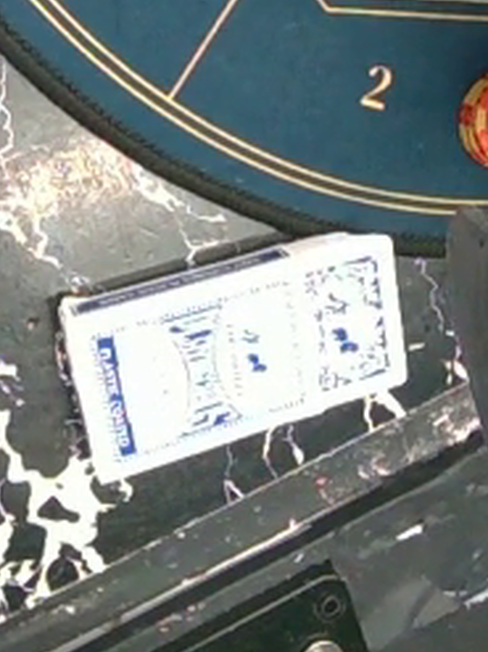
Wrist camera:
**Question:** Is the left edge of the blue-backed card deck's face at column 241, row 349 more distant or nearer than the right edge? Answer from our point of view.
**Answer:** Nearer

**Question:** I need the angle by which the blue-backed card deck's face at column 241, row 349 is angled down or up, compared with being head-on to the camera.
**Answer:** Down by 23°

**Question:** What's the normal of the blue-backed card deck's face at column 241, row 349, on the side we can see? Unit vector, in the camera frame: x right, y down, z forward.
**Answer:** (0.36, 0.34, -0.87)

